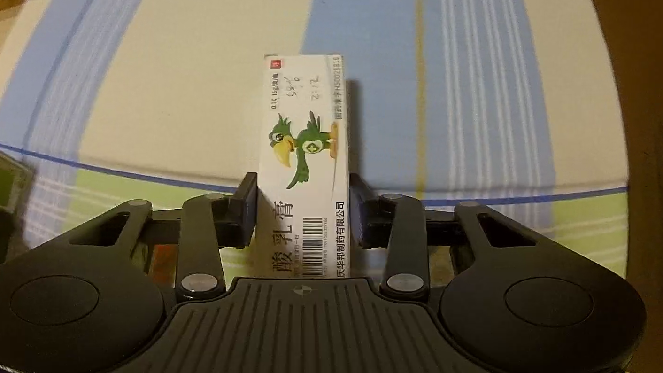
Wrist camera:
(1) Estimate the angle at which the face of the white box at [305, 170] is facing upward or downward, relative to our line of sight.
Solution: upward by 12°
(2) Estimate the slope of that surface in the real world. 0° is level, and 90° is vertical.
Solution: 8°
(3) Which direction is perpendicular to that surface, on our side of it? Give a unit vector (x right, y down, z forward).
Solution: (0.03, -0.17, -0.99)
